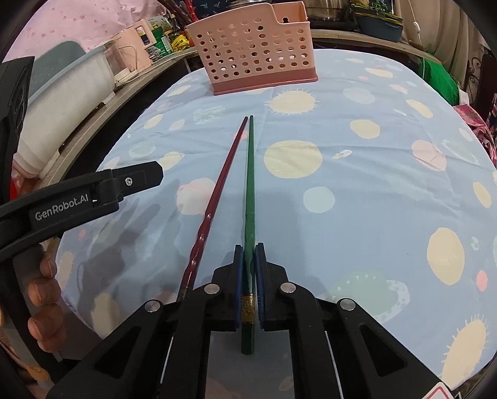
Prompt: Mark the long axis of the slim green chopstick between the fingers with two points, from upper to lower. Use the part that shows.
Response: column 251, row 115 and column 247, row 354

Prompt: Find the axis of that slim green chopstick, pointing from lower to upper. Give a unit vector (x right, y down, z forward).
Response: [0.02, -0.78, 0.63]

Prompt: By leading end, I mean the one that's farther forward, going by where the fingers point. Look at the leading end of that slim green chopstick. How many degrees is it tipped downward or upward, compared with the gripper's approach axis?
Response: up by 38°

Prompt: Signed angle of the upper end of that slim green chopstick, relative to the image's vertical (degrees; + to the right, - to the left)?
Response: 1

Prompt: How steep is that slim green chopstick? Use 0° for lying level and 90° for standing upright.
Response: 4°

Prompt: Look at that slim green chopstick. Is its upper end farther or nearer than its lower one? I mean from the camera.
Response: farther

